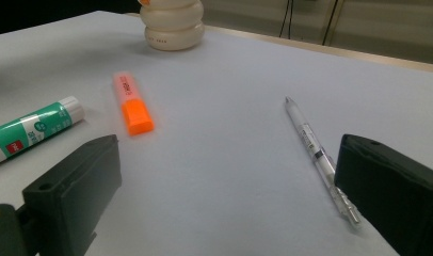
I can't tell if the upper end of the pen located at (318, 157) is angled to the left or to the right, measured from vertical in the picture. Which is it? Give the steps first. Ends: upper (287, 97); lower (355, 228)
Result: Left
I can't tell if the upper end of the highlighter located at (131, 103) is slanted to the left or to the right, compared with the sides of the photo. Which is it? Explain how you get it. Ends: upper (120, 72); lower (142, 133)
Result: Left
